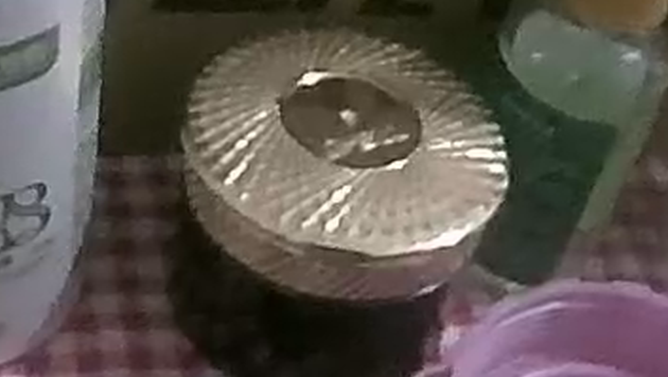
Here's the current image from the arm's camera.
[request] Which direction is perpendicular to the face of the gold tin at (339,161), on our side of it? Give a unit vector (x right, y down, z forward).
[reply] [0.27, -0.61, -0.75]
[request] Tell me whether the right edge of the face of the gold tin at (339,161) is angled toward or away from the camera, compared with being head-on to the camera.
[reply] away
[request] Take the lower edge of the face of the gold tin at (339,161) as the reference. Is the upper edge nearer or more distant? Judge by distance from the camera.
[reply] more distant
